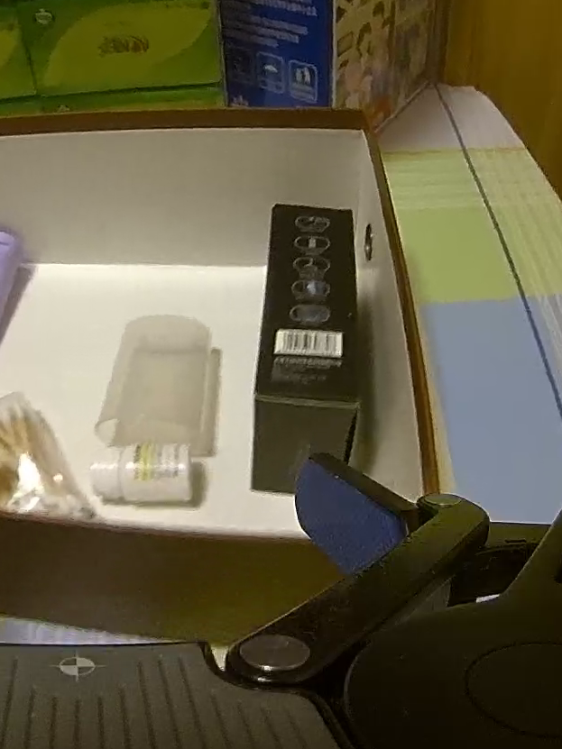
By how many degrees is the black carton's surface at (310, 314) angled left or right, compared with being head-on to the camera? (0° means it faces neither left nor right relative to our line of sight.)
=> 3° right
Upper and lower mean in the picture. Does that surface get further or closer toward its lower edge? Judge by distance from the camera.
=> closer
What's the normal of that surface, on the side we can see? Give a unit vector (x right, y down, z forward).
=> x=0.01, y=-0.62, z=-0.78
